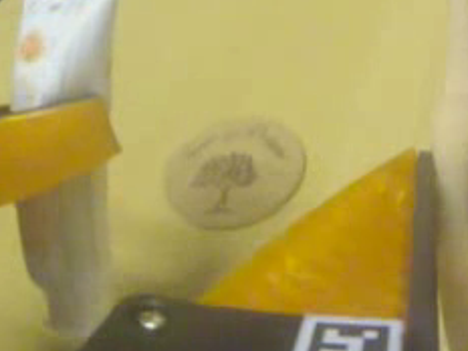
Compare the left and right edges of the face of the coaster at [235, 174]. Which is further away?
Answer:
The left edge
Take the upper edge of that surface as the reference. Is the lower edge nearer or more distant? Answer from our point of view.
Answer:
Nearer
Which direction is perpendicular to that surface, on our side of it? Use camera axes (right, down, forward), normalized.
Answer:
x=-0.42, y=-0.54, z=-0.73
